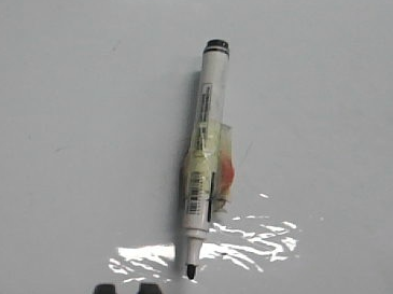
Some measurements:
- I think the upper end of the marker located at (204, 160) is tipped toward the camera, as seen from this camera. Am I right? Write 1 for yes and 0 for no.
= 0
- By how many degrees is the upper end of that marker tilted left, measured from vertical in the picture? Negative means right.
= -7
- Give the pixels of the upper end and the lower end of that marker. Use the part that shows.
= (218, 40) and (190, 278)
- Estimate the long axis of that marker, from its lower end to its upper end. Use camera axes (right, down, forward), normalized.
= (0.11, -0.95, 0.29)
